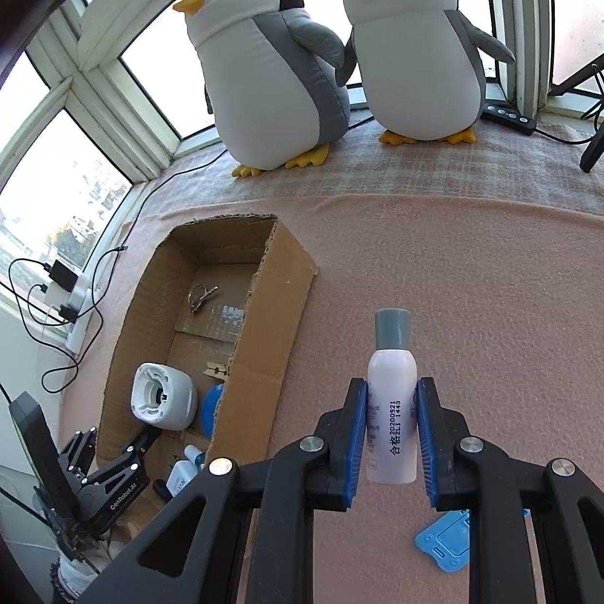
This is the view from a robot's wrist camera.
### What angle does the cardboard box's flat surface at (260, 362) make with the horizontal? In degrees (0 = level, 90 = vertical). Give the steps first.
Normal (right, down, forward): x=0.86, y=0.10, z=-0.50
Up: x=-0.47, y=-0.43, z=-0.78
Result: 87 deg.

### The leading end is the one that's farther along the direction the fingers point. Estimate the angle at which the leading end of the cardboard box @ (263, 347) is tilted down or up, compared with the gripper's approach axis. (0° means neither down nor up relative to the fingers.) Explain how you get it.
Ends: upper (301, 229); lower (238, 467)
Axis, lower to upper (right, down, forward): x=0.27, y=-0.92, z=0.29
Fingers: x=0.28, y=-0.23, z=0.93
Result: 56 deg up.

